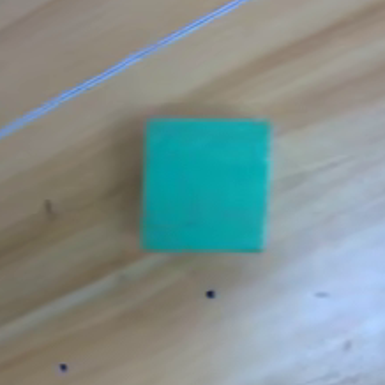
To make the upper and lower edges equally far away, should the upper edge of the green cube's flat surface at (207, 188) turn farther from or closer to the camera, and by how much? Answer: 0 degrees
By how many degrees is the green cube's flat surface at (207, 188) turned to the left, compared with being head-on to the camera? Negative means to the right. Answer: -1
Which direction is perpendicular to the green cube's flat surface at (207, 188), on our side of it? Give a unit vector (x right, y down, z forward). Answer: (0.00, 0.01, -1.00)
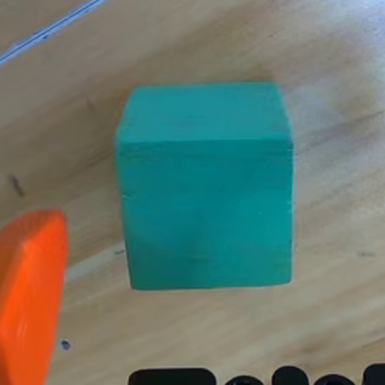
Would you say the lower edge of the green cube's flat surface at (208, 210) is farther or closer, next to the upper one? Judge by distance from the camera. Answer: farther
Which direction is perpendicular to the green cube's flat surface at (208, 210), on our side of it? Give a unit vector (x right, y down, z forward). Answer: (-0.03, 0.46, -0.89)
